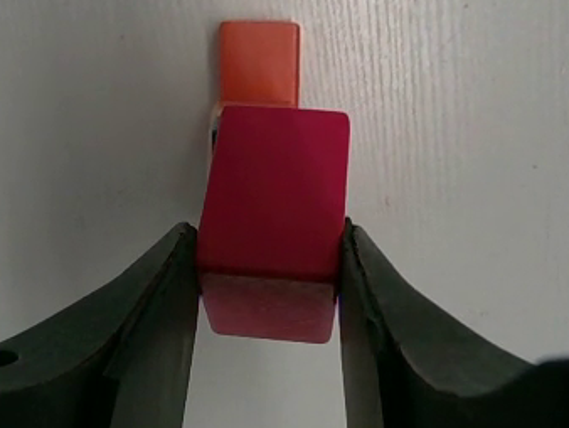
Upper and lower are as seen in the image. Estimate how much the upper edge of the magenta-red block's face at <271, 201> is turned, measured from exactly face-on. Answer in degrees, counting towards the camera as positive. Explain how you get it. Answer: Normal (right, down, forward): (0.02, -0.40, -0.92)
Result: -25
